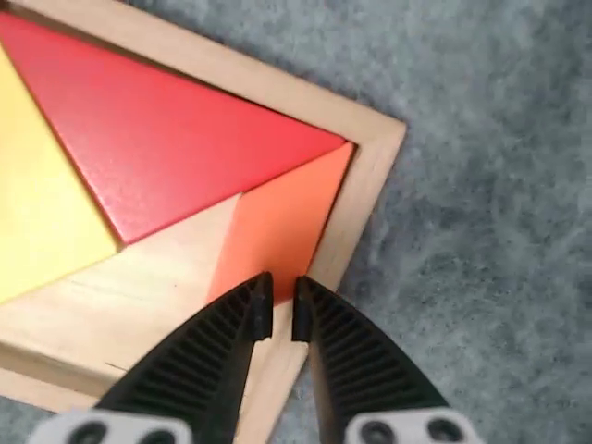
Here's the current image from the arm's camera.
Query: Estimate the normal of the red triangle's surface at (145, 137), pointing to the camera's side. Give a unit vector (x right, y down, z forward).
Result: (-0.02, 0.23, -0.97)
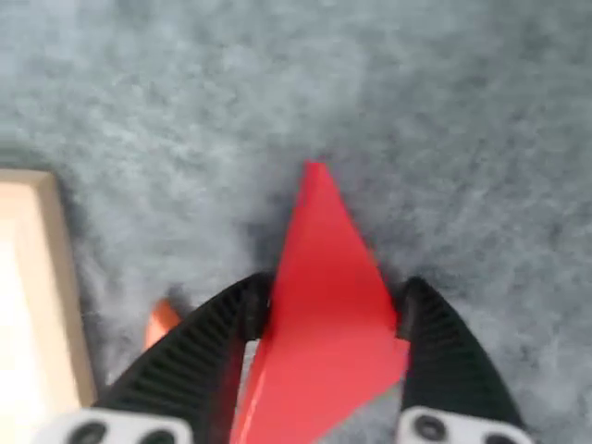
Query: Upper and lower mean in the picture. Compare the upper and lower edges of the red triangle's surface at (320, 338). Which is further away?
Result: Lower.
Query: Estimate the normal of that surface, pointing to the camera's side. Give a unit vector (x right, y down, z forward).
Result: (0.04, 0.36, -0.93)
